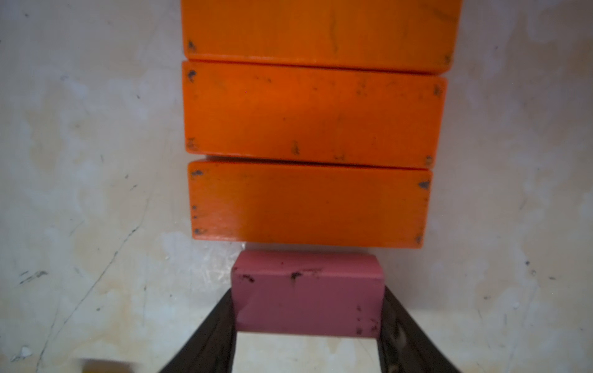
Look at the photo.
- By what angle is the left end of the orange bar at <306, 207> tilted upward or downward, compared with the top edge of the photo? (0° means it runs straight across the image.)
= 2 degrees up
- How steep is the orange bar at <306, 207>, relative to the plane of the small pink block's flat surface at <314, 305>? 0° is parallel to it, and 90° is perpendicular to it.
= 0 degrees
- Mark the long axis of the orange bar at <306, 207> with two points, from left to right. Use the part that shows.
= <185, 204> and <432, 211>
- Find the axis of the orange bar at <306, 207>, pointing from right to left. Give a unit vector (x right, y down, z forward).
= x=-1.00, y=-0.02, z=0.03
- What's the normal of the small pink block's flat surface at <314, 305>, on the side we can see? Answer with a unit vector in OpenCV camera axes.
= x=-0.04, y=0.16, z=-0.99
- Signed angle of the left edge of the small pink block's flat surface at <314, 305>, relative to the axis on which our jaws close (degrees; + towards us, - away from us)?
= -1
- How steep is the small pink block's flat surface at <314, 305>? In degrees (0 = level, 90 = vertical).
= 2 degrees
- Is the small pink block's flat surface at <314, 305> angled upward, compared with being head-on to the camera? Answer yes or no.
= no
